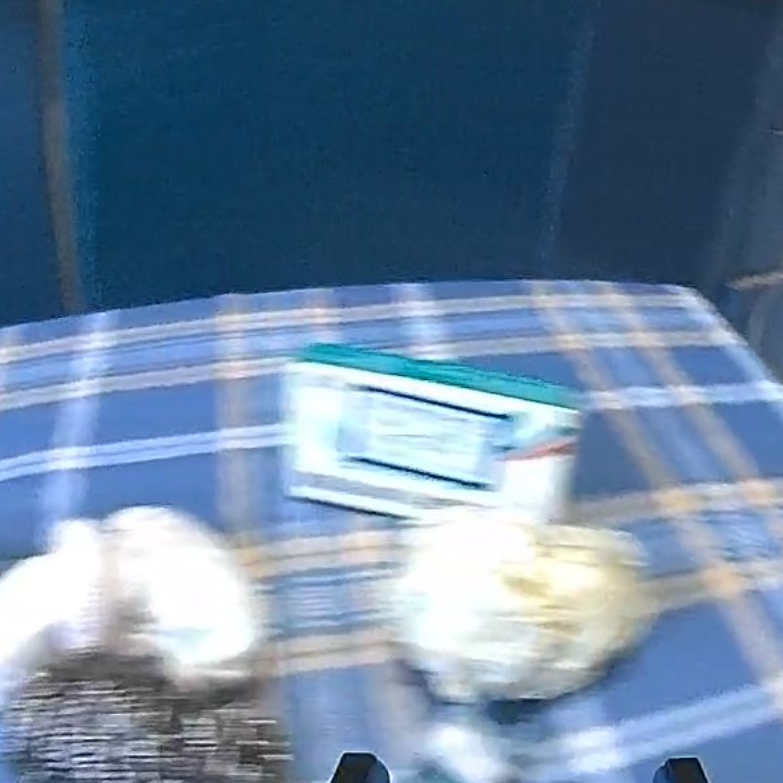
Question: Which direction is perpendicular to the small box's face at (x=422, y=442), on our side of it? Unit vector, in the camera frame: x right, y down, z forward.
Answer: x=-0.30, y=0.37, z=-0.88

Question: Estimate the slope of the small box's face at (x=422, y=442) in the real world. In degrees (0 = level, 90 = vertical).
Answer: 80 degrees

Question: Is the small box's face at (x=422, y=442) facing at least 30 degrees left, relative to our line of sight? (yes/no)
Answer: no

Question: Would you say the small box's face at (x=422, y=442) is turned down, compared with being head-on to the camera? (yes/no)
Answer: yes

